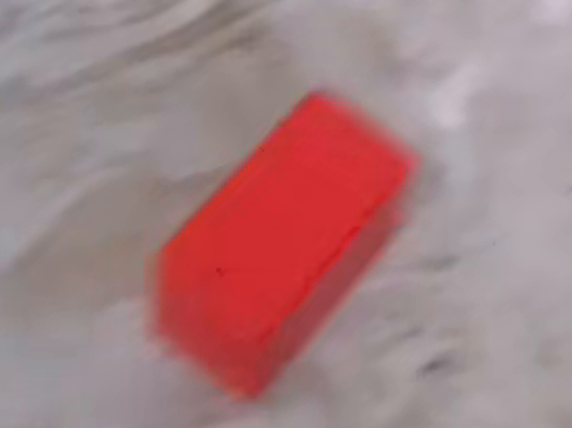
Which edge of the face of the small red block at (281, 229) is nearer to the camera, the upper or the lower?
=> Lower
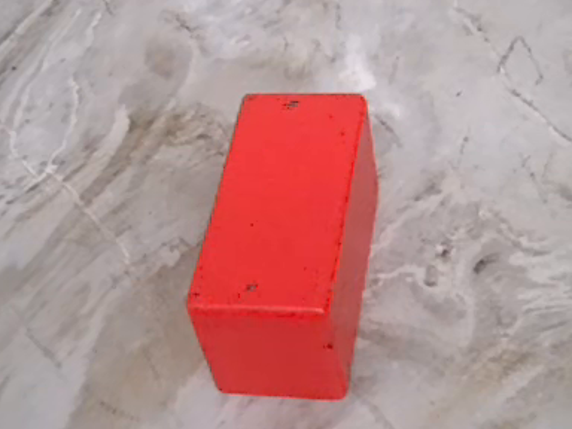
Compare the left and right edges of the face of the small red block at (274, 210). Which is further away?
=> Left
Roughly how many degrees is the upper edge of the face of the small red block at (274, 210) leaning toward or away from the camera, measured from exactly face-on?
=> Away by 43 degrees
